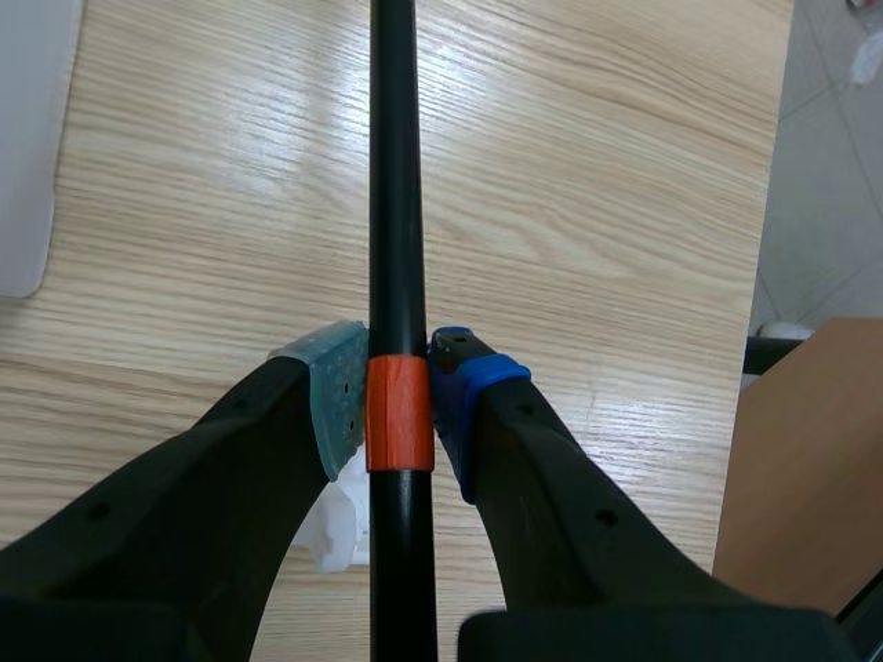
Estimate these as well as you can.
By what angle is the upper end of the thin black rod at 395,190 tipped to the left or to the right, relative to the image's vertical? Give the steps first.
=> Ends: upper 394,0; lower 396,355
Result: 0 degrees.
